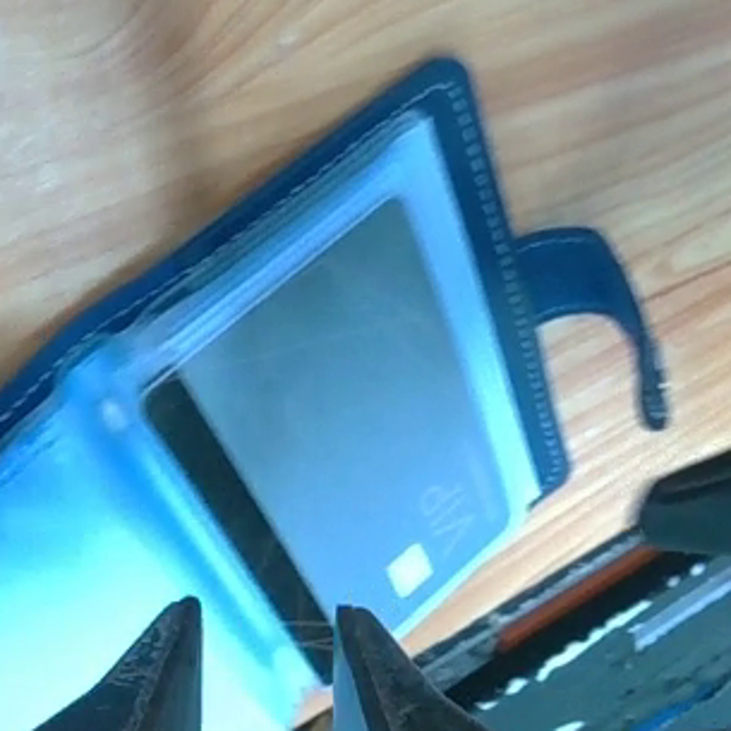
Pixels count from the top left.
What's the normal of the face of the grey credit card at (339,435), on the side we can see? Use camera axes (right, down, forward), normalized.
x=0.63, y=0.34, z=-0.70
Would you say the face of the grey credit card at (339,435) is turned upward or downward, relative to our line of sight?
downward
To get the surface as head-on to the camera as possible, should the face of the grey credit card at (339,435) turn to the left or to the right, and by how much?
turn it to the left by 42 degrees
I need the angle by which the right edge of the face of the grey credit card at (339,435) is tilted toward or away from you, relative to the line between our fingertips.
away from me by 35 degrees
